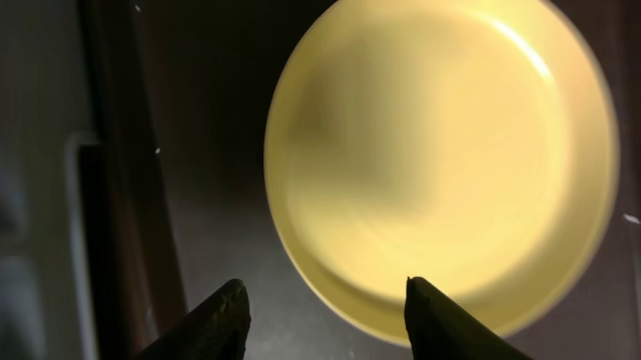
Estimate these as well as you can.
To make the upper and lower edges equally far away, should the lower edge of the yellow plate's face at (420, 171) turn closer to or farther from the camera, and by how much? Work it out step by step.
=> Normal (right, down, forward): [0.14, 0.05, -0.99]
Result: Turn it closer to the camera by 2°
